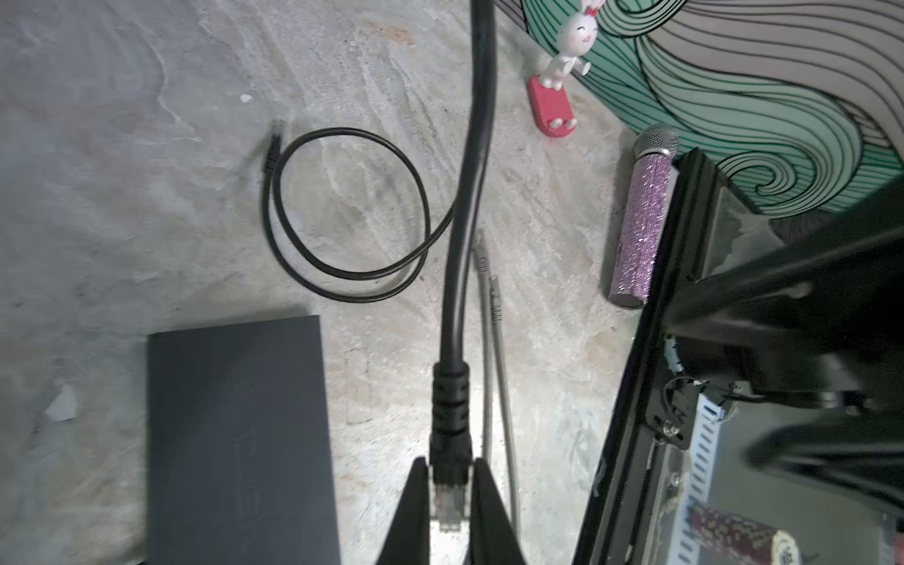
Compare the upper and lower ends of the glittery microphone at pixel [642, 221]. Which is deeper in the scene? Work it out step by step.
Ends: lower [626, 307]; upper [661, 123]
Axis, upper to lower (right, down, forward): (-0.35, 0.88, -0.32)
Result: the upper end
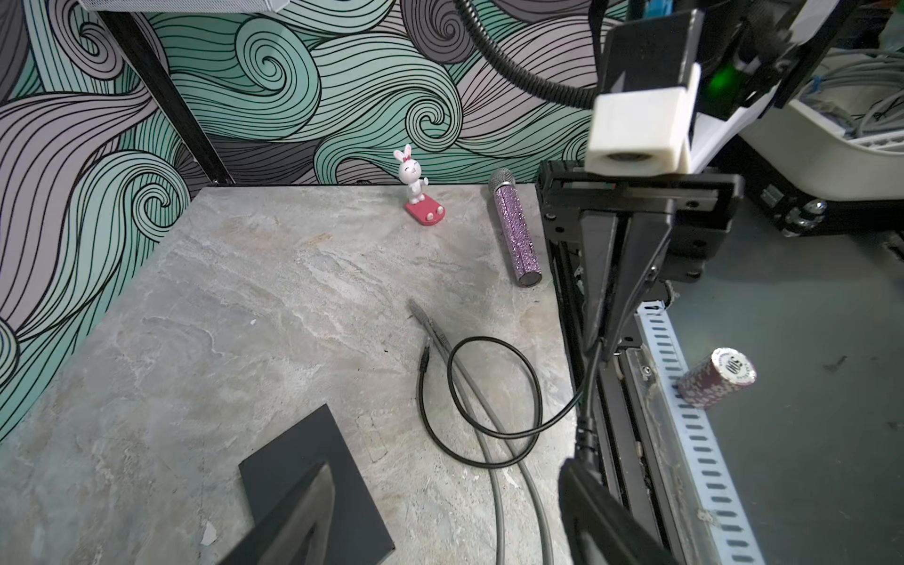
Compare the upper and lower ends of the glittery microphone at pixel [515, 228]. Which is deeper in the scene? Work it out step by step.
Ends: lower [531, 285]; upper [498, 169]
Axis, upper to lower (right, down, forward): (0.10, 0.81, -0.58)
Result: the upper end
